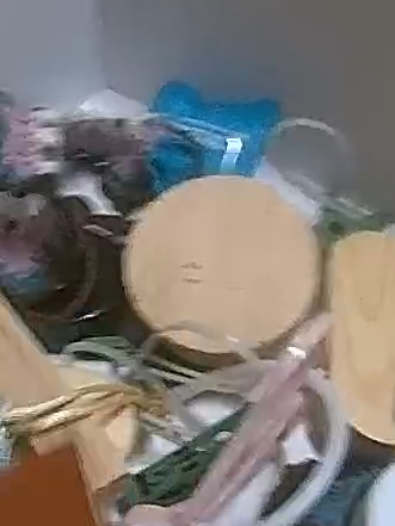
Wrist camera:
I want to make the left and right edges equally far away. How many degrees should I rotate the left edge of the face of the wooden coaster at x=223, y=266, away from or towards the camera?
turn it 2° towards the camera
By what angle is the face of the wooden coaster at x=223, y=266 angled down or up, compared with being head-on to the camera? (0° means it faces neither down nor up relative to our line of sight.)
27° up
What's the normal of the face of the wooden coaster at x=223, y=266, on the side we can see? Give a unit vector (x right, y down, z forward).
x=-0.06, y=-0.45, z=-0.89
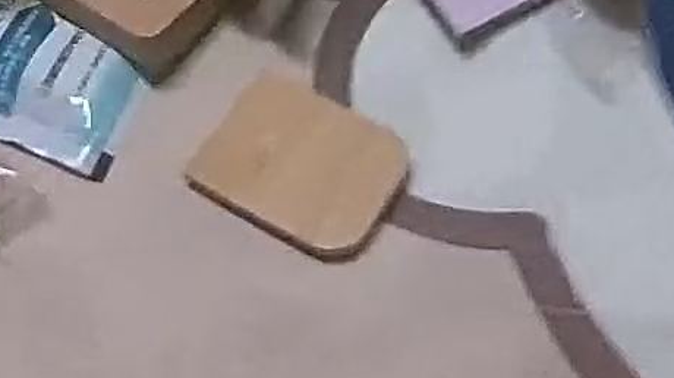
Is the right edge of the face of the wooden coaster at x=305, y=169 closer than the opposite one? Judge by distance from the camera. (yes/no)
yes
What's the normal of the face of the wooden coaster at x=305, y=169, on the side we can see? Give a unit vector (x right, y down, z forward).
x=-0.12, y=-0.33, z=-0.94
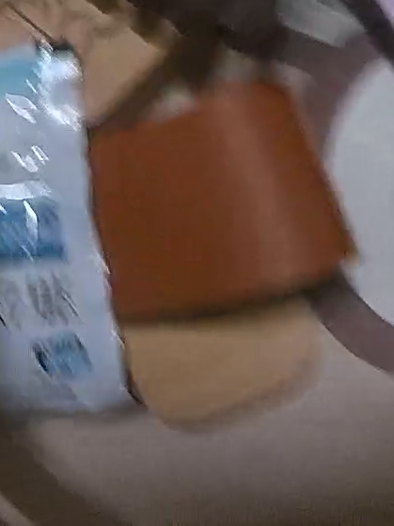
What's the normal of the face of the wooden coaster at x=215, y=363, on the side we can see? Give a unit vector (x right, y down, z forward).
x=-0.08, y=-0.04, z=-1.00
